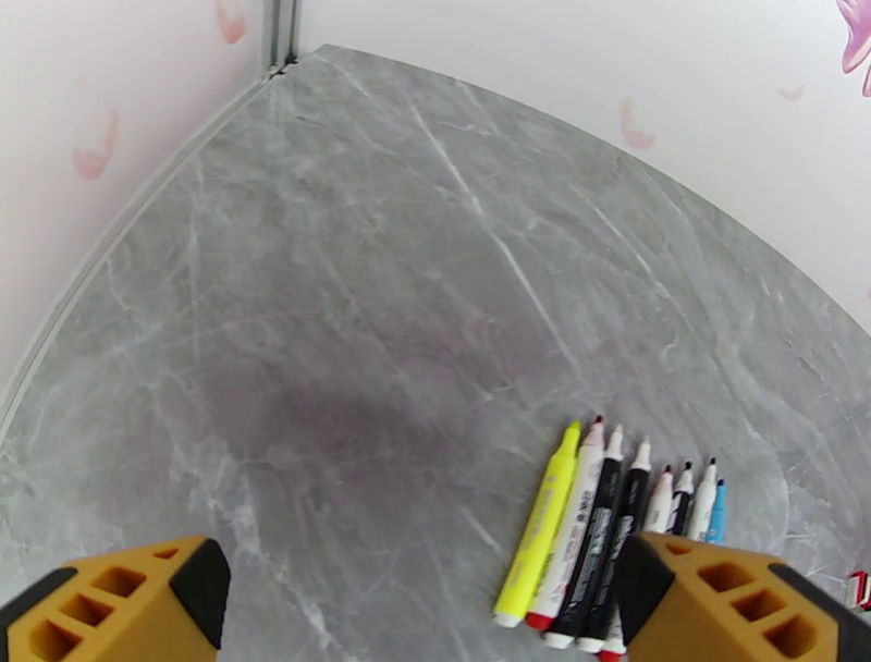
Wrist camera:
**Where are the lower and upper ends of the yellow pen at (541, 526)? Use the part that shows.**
(503, 626) and (574, 421)

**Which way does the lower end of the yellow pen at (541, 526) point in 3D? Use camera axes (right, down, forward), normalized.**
(-0.38, 0.74, -0.55)

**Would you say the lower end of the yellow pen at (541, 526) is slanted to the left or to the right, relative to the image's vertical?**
Left.

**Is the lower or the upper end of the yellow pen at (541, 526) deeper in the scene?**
The upper end.

